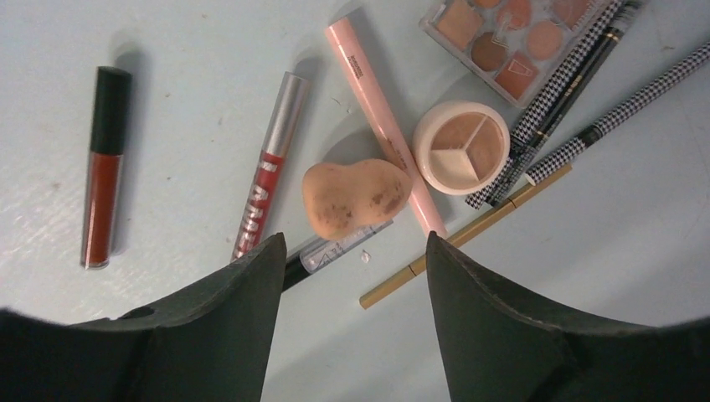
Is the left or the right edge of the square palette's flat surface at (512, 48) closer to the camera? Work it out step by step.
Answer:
Normal (right, down, forward): (0.14, 0.38, -0.91)
Result: Left
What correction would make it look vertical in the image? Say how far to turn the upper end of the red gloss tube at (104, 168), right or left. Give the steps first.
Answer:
Ends: upper (115, 68); lower (92, 268)
Result: Turn it left by 7 degrees
